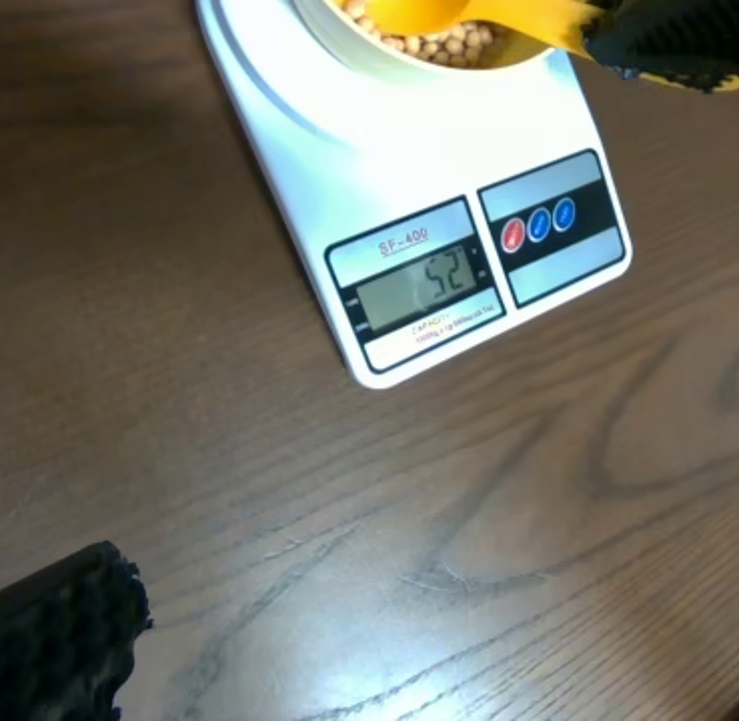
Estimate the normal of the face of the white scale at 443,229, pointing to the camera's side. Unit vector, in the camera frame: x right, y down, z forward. x=0.30, y=0.05, z=-0.95
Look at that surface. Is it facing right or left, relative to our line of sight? Right.
